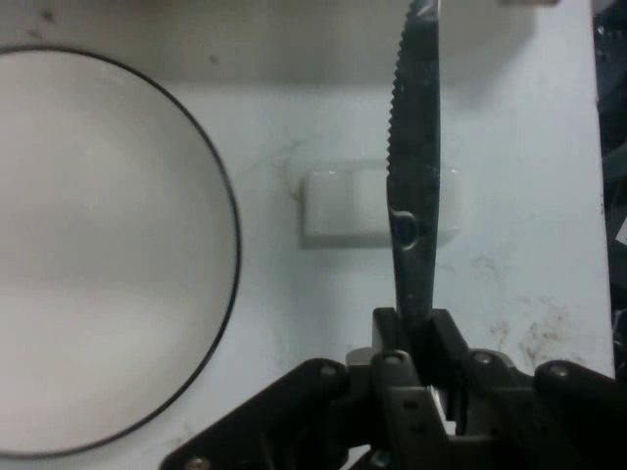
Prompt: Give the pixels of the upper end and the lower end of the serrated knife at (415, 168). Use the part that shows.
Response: (418, 0) and (413, 324)

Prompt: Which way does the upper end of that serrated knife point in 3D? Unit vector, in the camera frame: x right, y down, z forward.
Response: [-0.03, -0.97, -0.25]

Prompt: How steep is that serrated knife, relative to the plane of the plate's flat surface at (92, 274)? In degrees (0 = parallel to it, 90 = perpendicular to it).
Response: 19°

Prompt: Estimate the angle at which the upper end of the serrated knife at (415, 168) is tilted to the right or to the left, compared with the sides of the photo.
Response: right by 1°

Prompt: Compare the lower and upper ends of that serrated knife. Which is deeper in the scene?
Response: lower

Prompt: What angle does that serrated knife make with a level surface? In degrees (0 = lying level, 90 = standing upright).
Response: 20°

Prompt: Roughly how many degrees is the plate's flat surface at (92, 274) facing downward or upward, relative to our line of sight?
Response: up by 1°

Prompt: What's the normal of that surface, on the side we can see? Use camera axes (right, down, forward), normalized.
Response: [-0.01, -0.09, -1.00]

